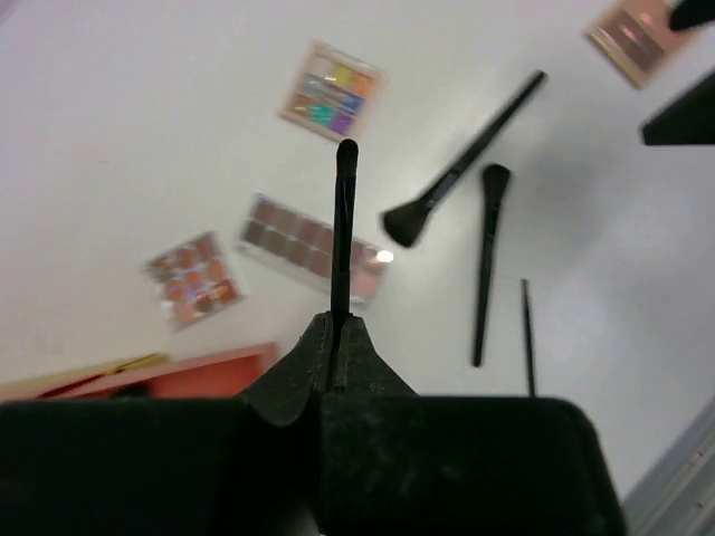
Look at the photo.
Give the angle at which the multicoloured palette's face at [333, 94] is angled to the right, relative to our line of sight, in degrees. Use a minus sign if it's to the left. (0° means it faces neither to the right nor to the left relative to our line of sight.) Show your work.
Normal (right, down, forward): x=-0.05, y=0.00, z=-1.00
Result: -6
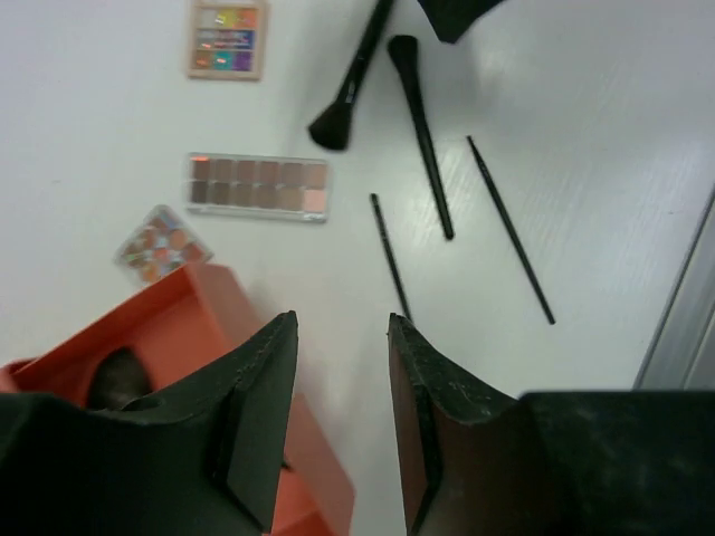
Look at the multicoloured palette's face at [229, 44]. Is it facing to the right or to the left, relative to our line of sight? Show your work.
Normal (right, down, forward): x=-0.18, y=0.00, z=-0.98
Result: To the left
